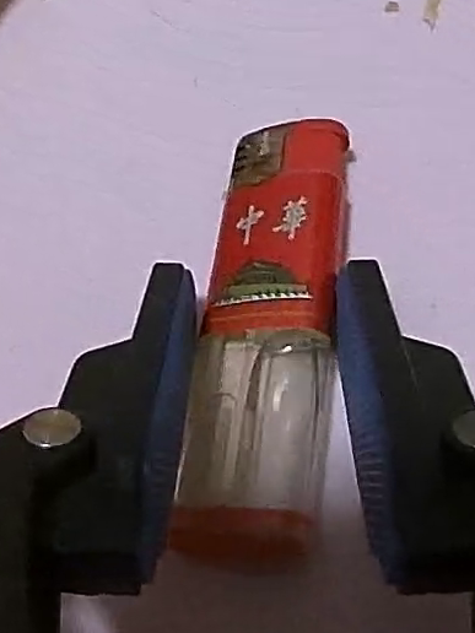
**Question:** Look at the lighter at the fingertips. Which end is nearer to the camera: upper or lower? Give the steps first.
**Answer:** Ends: upper (x=296, y=114); lower (x=239, y=568)
Axis, lower to upper (right, down, forward): x=0.13, y=-0.87, z=0.48
Result: The lower end.

